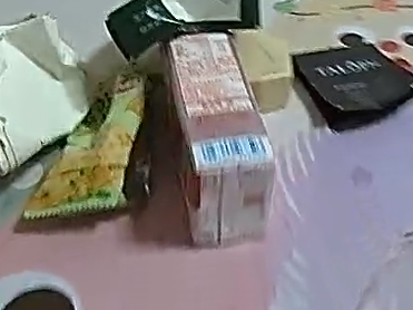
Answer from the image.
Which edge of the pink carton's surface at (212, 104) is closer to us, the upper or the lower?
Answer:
The lower edge.
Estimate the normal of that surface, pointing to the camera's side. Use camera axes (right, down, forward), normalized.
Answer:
x=-0.01, y=-0.74, z=-0.67
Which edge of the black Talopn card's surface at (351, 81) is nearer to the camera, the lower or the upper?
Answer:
The lower edge.
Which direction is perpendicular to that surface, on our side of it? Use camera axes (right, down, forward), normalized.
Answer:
x=-0.08, y=-0.78, z=-0.62
